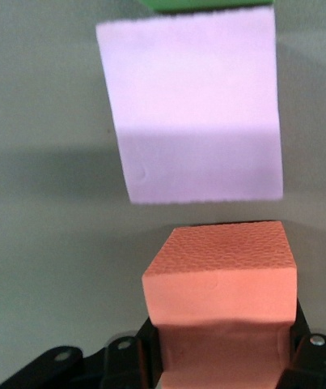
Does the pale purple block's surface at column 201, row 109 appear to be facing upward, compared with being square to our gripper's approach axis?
No
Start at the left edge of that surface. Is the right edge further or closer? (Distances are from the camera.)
Closer
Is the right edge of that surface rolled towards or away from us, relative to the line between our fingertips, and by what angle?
1 degree towards
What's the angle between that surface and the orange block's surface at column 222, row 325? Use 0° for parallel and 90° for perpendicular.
6 degrees
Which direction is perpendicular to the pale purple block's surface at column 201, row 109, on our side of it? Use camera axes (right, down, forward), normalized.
[-0.26, 0.36, -0.90]
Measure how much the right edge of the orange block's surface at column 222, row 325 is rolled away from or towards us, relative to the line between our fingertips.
1 degree away
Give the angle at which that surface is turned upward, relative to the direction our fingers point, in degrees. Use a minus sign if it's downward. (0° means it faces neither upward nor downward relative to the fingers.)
-9
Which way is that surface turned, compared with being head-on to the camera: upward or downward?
Down
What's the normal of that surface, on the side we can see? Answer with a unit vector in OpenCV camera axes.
[-0.23, 0.26, -0.94]
